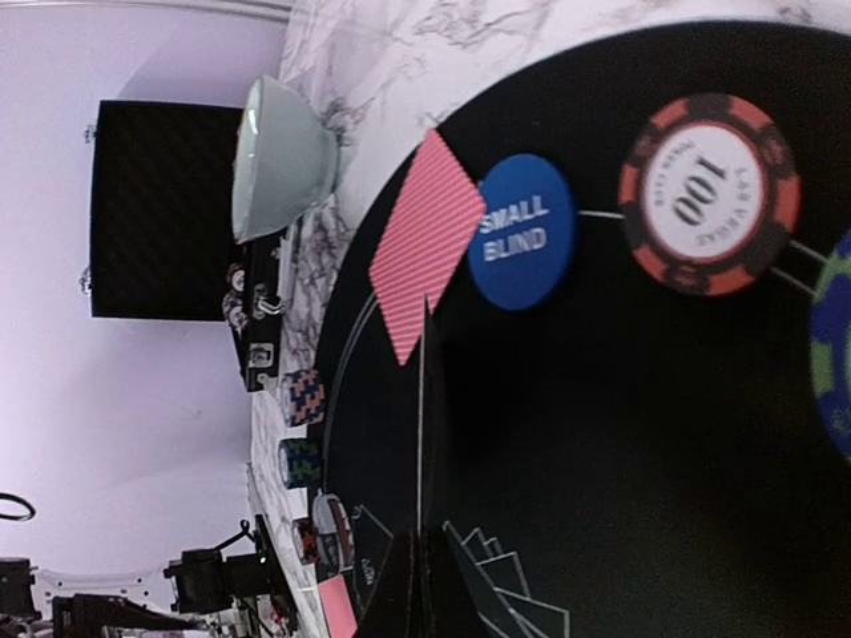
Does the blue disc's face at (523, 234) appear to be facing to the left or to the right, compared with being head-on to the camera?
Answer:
to the left
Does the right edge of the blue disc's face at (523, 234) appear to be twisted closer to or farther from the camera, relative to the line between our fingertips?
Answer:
closer to the camera
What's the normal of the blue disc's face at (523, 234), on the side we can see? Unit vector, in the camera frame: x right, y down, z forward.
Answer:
(-0.87, 0.00, -0.50)
